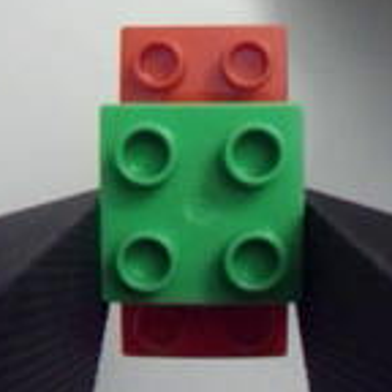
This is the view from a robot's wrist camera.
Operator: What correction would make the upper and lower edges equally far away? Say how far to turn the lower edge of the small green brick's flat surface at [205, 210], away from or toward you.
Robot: turn it away from me by 1 degree
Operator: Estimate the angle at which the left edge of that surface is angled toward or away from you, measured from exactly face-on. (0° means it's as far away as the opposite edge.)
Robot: away by 1 degree
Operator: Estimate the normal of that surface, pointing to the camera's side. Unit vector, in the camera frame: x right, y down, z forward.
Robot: (-0.03, -0.04, -1.00)
